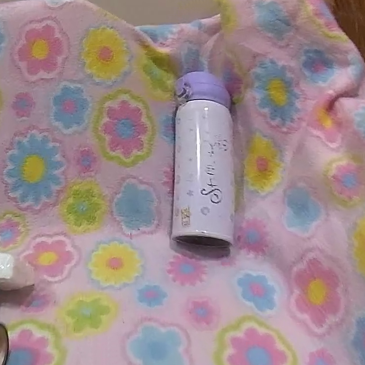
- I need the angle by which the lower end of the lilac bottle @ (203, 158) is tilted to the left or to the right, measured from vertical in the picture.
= left by 1°
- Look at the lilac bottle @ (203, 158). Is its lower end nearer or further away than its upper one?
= nearer
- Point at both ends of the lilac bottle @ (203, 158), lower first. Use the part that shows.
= (199, 246) and (201, 71)
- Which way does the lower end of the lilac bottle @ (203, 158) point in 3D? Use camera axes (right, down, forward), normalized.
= x=-0.07, y=0.94, z=-0.34
